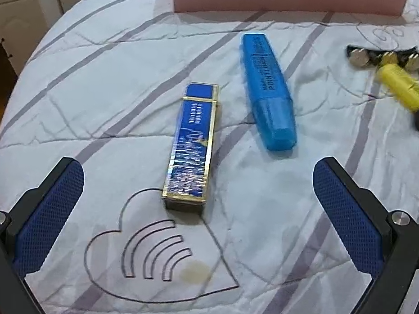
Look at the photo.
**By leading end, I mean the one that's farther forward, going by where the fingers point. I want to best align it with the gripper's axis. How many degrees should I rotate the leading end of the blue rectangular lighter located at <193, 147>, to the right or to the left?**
turn it left by 9 degrees

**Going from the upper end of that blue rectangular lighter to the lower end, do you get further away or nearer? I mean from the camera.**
nearer

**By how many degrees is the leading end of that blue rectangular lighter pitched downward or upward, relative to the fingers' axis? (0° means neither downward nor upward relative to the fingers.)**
up by 28 degrees

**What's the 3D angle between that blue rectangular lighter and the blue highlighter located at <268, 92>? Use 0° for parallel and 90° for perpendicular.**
7 degrees

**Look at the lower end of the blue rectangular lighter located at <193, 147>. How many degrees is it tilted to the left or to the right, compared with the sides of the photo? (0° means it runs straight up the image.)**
left by 10 degrees

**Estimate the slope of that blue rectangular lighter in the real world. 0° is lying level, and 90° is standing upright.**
0 degrees

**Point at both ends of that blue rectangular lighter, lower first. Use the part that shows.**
<182, 210> and <204, 83>

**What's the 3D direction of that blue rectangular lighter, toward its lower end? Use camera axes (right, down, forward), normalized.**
[-0.10, 0.85, -0.52]

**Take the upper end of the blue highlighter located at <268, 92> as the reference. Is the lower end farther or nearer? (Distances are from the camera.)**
nearer

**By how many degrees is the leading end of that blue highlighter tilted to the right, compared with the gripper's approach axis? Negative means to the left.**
1

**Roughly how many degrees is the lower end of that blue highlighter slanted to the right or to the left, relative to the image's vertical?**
right by 14 degrees

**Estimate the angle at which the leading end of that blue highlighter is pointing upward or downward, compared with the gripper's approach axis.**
up by 27 degrees

